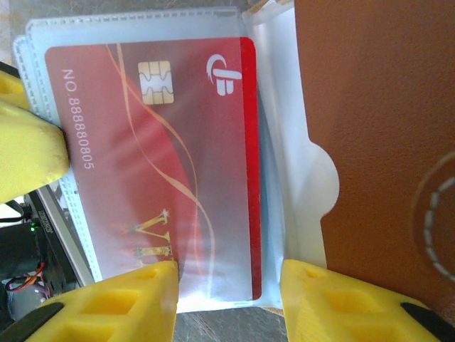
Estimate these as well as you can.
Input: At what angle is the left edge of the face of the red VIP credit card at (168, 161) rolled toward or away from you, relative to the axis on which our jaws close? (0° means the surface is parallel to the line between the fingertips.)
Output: toward by 1 deg
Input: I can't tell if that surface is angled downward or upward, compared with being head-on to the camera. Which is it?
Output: down
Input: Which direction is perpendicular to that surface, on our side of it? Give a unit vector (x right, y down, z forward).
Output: (0.01, 0.31, -0.95)
